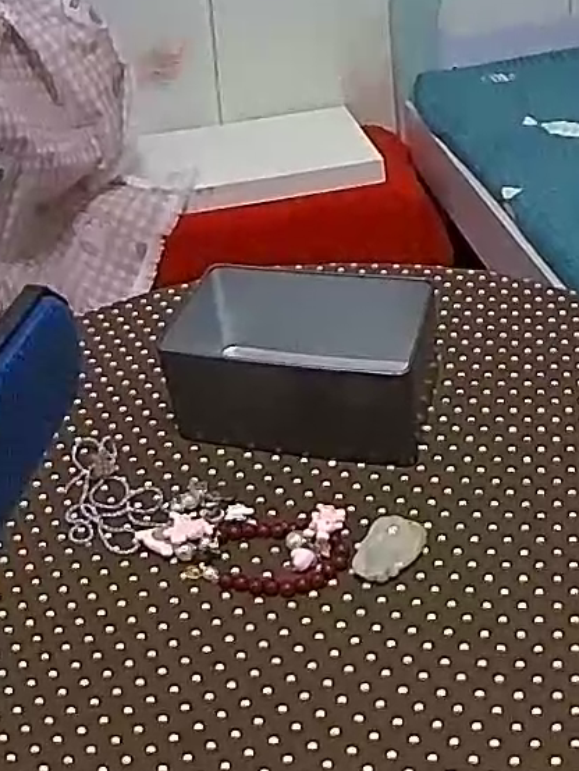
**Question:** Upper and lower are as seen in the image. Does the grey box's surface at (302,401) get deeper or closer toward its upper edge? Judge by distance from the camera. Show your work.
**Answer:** Normal (right, down, forward): x=-0.28, y=0.63, z=-0.73
Result: Closer

